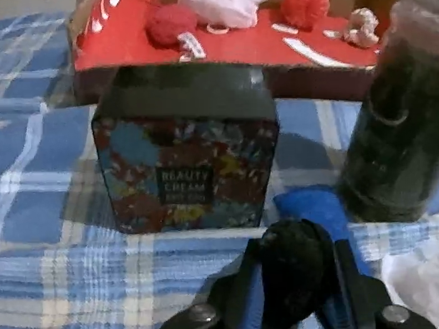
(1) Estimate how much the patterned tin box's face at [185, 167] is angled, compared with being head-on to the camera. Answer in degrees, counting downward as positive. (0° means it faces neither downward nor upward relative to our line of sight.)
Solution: 43
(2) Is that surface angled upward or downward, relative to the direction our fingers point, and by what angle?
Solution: down by 28°
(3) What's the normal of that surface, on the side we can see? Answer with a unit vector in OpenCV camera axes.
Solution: (0.04, 0.68, -0.74)
